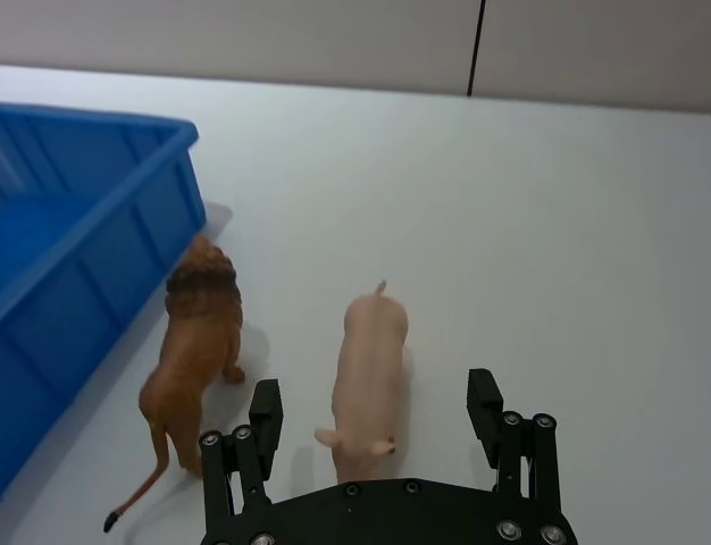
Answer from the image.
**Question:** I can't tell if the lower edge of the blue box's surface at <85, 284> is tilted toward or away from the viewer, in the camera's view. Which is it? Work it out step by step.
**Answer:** Normal (right, down, forward): x=0.97, y=0.20, z=-0.11
Result: Away.

